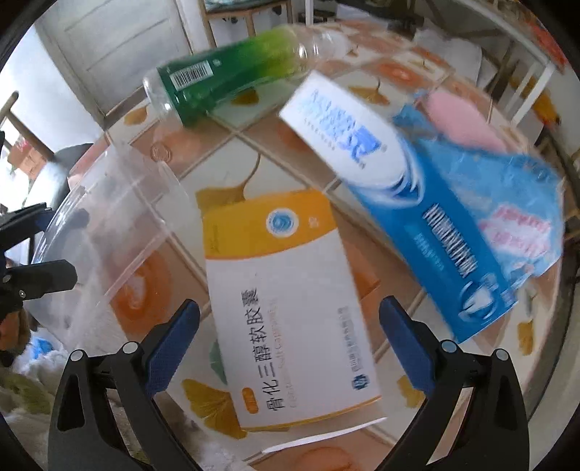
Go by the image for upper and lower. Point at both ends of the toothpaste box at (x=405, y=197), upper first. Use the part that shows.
(x=297, y=87) and (x=481, y=330)
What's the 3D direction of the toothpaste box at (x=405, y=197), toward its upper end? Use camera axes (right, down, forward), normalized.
x=-0.51, y=-0.81, z=0.29
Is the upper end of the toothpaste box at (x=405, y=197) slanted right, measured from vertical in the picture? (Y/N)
N
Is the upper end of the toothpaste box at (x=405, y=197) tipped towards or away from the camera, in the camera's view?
Away.
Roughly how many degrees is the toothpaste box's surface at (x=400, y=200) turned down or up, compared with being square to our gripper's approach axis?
8 degrees up.
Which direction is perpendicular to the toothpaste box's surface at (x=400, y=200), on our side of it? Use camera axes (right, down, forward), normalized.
x=-0.59, y=0.08, z=-0.80
